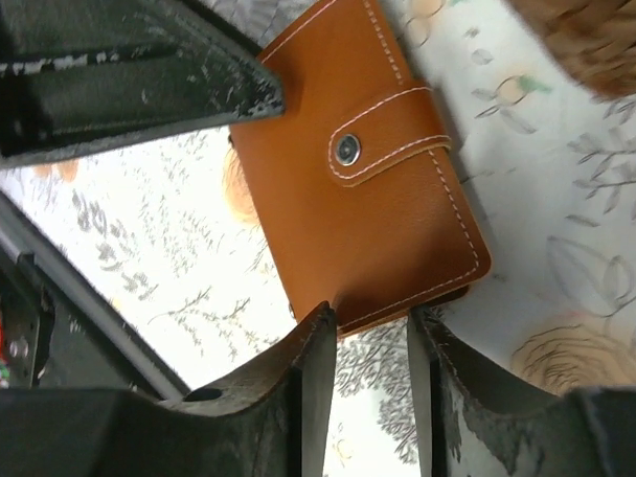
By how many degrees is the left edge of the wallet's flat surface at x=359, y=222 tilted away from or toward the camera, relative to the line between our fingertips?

away from the camera by 31°

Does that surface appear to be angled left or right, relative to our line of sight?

left

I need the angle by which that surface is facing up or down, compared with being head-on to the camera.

down by 1°

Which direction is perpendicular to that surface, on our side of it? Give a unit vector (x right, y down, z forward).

(-0.62, 0.04, -0.78)

